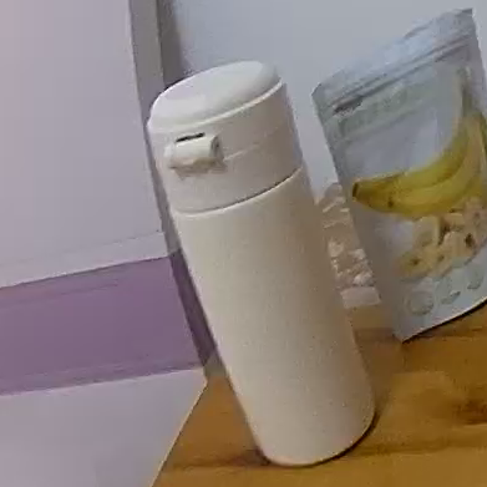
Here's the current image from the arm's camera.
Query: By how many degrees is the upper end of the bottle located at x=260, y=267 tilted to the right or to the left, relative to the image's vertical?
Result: left by 19 degrees
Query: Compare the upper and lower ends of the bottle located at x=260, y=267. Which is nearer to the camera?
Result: upper
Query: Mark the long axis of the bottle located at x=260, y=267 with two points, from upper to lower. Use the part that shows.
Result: x=199, y=72 and x=336, y=457
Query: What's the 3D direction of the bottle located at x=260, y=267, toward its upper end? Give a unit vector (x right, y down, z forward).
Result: (-0.33, -0.86, -0.40)
